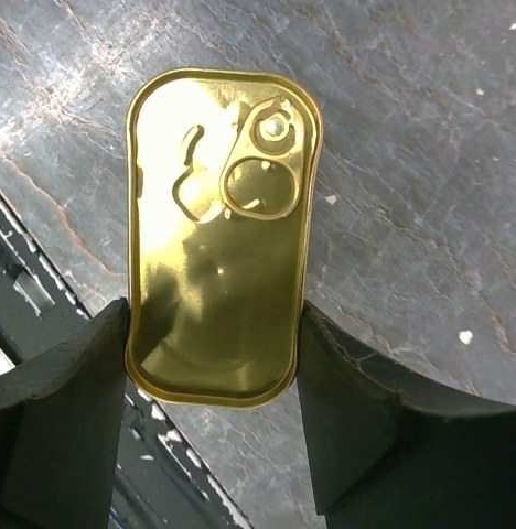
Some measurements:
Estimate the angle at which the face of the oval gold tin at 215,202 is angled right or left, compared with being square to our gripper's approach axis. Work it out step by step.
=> Normal (right, down, forward): x=0.05, y=0.18, z=-0.98
Fingers: x=-0.06, y=-0.77, z=0.63
Result: 4 degrees left
